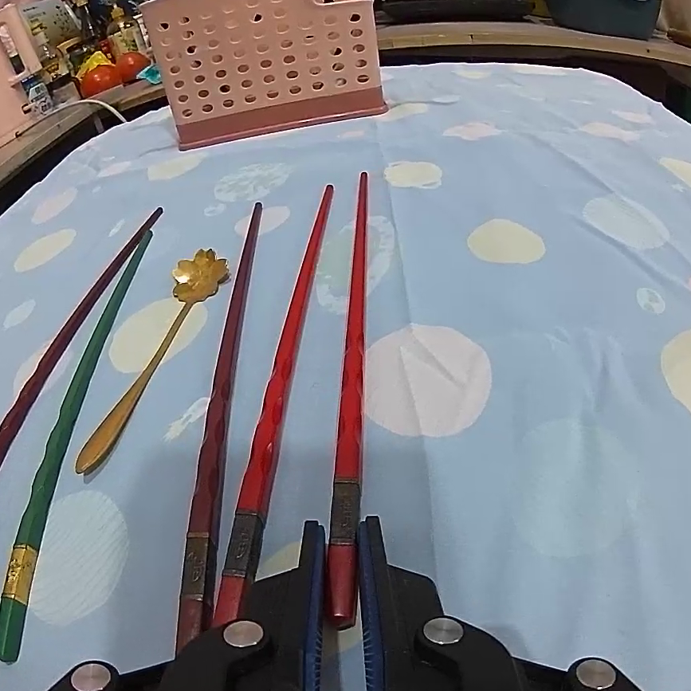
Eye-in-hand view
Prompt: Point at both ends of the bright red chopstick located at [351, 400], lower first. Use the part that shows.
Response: [337, 628] and [363, 172]

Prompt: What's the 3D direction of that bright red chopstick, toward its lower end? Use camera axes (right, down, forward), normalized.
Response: [-0.05, 0.69, -0.72]

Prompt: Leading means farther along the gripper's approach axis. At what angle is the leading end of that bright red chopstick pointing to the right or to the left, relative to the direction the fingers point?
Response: to the right by 4°

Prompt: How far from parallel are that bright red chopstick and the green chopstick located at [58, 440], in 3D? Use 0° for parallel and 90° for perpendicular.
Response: 6°

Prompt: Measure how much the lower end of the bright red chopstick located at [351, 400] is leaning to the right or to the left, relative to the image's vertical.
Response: to the left by 3°

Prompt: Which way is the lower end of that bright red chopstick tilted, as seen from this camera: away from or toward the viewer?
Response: toward the viewer

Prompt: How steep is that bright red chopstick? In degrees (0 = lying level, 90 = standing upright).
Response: 0°

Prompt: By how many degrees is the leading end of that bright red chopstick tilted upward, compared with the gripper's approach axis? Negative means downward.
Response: 37

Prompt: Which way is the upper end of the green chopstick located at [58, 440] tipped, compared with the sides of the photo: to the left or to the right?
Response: to the right

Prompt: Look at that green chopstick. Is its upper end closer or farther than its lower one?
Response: farther

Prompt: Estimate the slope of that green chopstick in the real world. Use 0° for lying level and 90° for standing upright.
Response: 1°

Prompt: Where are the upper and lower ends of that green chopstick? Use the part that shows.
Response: [151, 230] and [2, 661]

